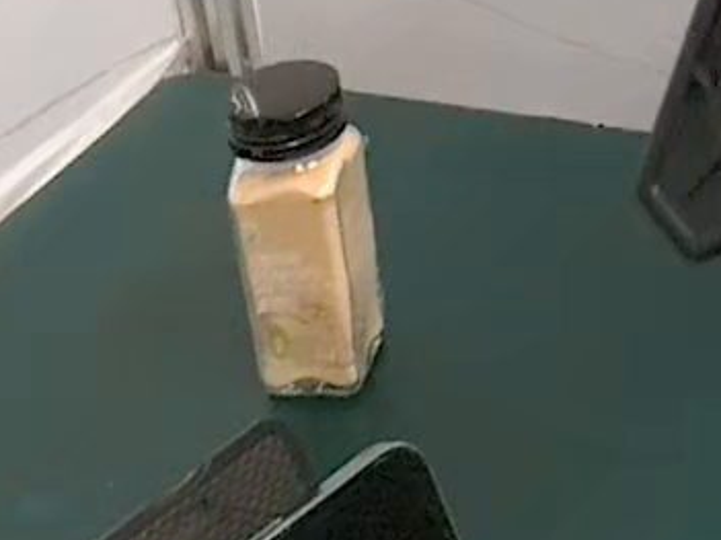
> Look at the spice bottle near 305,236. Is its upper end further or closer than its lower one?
closer
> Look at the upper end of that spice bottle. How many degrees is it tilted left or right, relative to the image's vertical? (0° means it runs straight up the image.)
7° left
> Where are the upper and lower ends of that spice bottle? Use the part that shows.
284,59 and 326,401
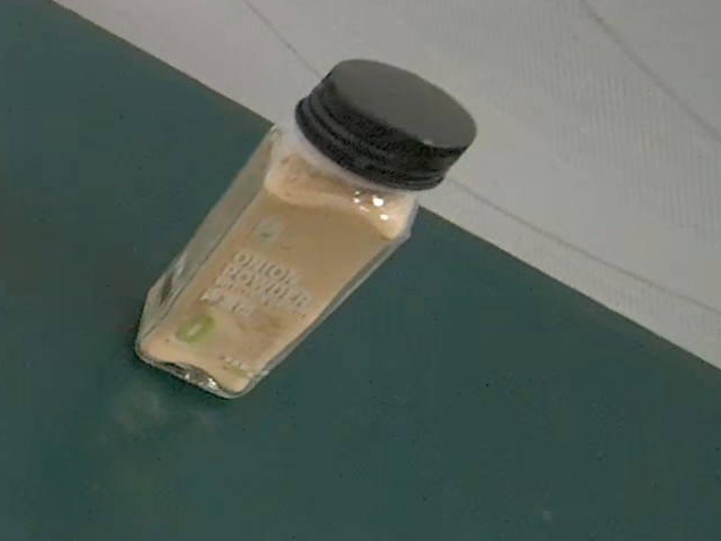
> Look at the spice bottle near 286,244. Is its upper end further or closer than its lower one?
closer
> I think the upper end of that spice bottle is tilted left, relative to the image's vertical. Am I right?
no
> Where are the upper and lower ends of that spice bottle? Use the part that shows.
419,77 and 176,382
